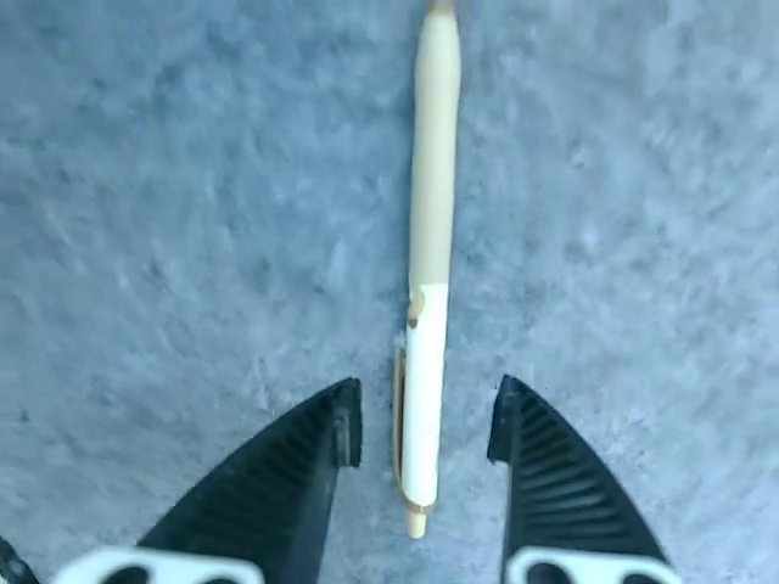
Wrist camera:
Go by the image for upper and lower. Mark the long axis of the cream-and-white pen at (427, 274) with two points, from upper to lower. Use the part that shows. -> (444, 0) and (410, 537)
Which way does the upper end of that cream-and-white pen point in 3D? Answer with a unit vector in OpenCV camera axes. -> [0.04, -0.93, -0.35]
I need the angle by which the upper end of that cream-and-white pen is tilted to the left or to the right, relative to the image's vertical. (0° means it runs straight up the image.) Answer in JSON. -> {"direction": "right", "degrees": 4}
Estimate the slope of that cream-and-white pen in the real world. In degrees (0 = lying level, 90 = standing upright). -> 2 degrees
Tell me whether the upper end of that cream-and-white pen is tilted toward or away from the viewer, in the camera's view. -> toward
